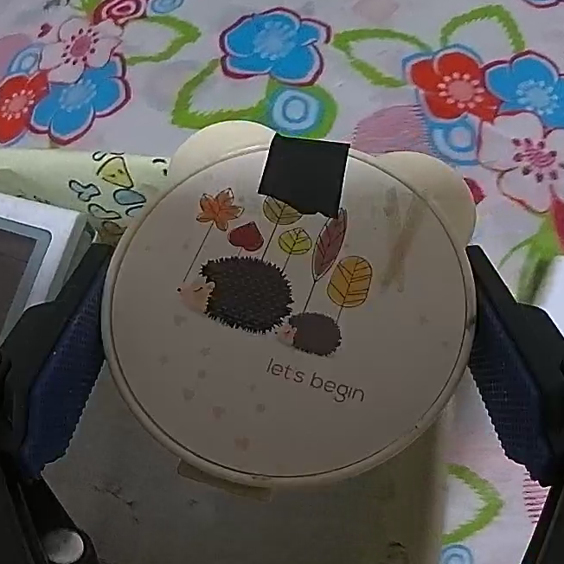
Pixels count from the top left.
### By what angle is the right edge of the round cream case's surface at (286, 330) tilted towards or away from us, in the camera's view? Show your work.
Normal (right, down, forward): x=-0.09, y=-0.37, z=-0.93
Result: 5° towards us

